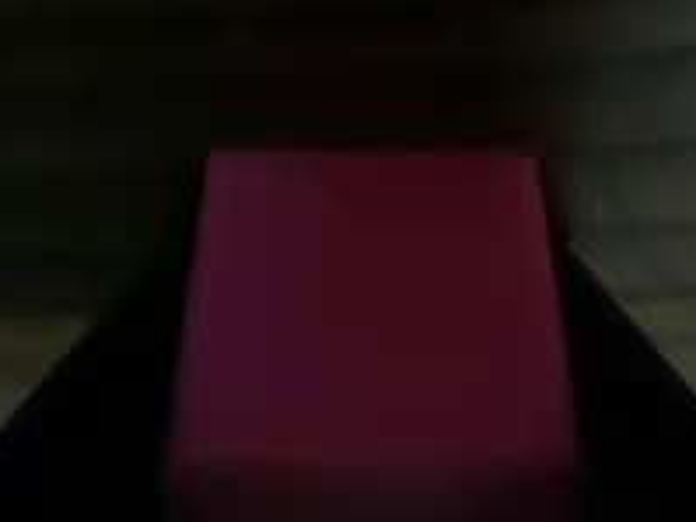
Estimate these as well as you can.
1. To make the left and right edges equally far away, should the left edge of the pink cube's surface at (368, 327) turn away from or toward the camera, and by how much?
Turn it 4 degrees away from the camera.
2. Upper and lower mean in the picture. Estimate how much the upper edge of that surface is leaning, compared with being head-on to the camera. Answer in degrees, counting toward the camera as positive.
-36
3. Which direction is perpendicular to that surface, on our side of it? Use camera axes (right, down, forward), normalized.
[0.04, -0.63, -0.77]
